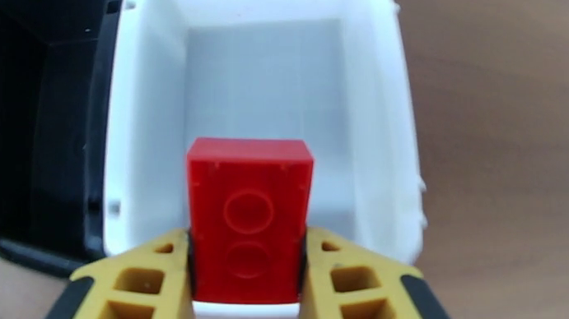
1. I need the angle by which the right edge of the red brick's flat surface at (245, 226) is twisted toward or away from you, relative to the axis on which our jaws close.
0°.
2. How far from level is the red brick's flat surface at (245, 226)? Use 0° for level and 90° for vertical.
24°.
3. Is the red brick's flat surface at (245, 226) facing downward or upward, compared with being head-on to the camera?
Downward.
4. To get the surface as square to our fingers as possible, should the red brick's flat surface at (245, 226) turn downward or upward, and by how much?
Turn it downward by 24°.
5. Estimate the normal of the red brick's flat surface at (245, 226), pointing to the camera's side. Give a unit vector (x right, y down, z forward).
x=0.09, y=0.30, z=-0.95
